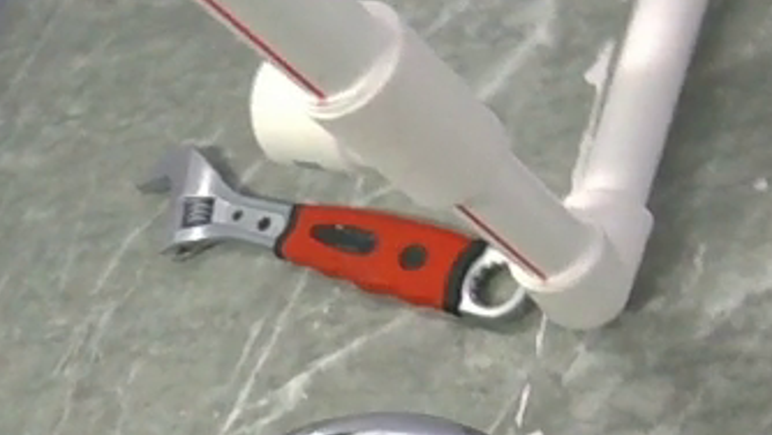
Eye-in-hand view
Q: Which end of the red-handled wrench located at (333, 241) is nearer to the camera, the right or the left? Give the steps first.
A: Ends: right (531, 291); left (142, 194)
Axis, left to right (right, down, forward): (0.77, 0.17, -0.62)
Result: the right end
